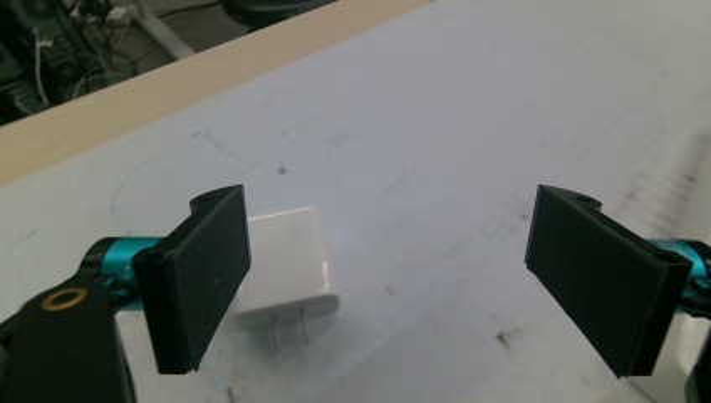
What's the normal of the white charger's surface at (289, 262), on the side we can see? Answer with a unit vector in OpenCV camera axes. [0.01, -0.63, -0.77]
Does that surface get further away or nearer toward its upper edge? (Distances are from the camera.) Further away
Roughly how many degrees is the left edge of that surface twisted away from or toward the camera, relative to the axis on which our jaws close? 1° toward the camera
